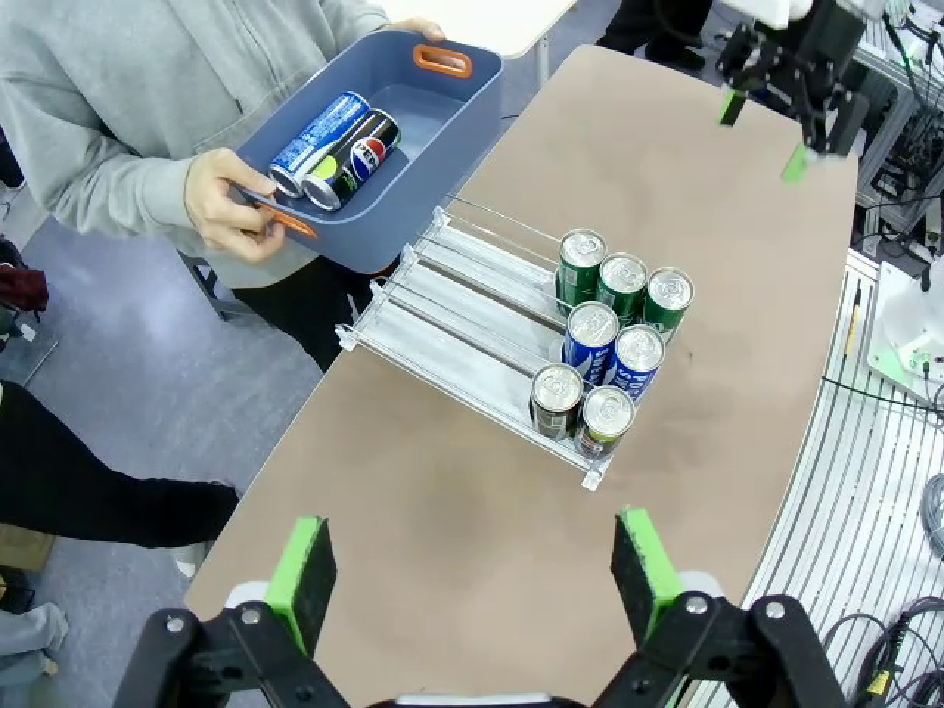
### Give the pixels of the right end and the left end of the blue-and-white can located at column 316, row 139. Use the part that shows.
column 361, row 96 and column 273, row 184

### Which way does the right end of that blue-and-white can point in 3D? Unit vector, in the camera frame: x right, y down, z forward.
x=0.55, y=-0.79, z=0.27

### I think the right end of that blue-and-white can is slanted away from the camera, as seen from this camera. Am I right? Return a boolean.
True

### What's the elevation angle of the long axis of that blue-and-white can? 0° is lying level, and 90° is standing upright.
1°

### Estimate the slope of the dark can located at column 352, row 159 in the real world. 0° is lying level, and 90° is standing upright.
2°

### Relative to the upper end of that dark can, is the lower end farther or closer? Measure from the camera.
Closer

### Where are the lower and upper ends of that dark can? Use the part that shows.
column 314, row 202 and column 391, row 118

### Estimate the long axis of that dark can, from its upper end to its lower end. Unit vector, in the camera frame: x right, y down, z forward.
x=-0.50, y=0.80, z=-0.34

